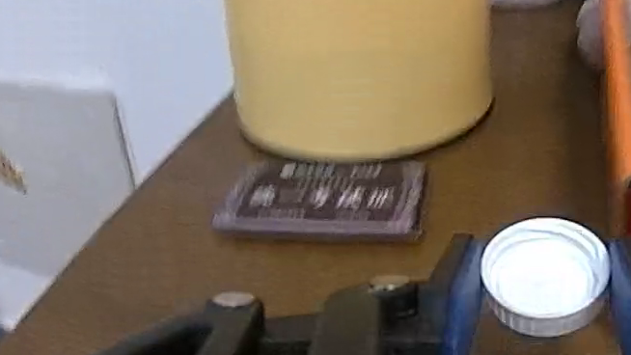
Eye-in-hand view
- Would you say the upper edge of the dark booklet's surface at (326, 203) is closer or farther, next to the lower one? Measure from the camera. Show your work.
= Normal (right, down, forward): x=-0.13, y=-0.86, z=-0.49
Result: farther
